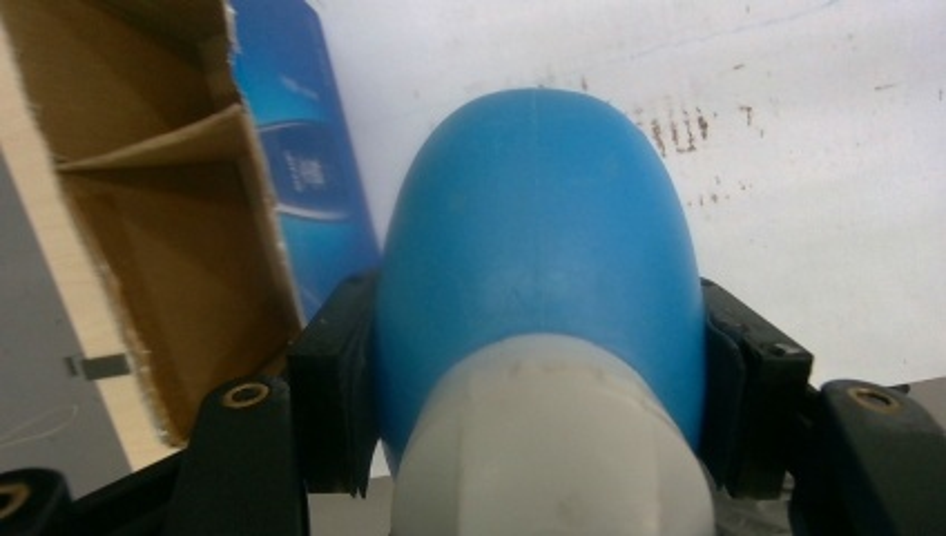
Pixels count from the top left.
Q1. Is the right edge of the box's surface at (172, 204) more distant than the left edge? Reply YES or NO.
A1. YES

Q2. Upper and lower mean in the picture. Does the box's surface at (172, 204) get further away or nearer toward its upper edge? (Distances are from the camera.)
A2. Further away

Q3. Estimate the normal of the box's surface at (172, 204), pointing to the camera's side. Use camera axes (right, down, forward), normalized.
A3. (0.97, -0.23, -0.10)

